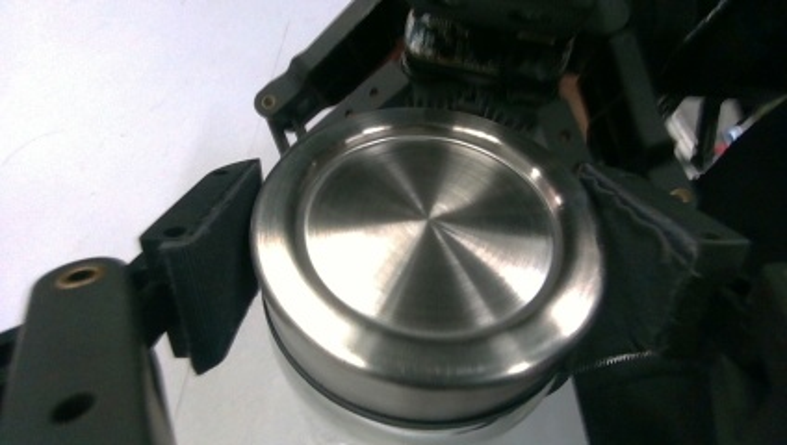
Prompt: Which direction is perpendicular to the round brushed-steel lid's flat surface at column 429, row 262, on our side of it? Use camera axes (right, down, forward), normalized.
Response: (0.06, -0.56, -0.83)

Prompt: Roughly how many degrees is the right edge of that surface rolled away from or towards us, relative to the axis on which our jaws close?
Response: 3 degrees away

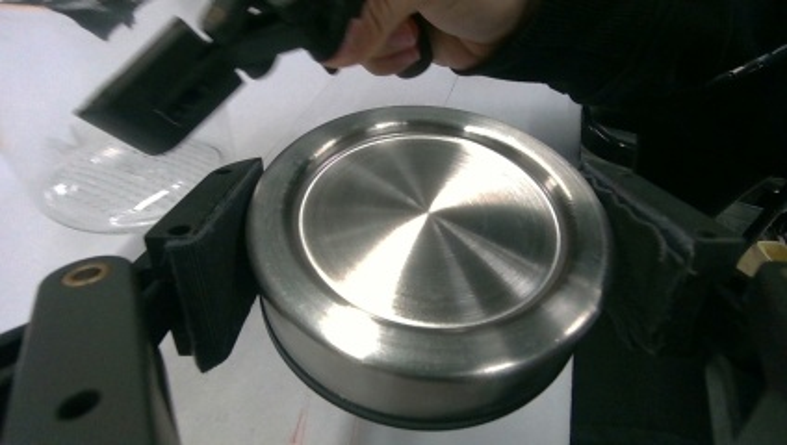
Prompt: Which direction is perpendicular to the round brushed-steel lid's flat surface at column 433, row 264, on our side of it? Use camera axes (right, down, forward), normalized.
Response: (0.01, -0.64, -0.77)

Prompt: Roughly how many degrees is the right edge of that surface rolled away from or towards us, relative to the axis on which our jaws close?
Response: 1 degree away

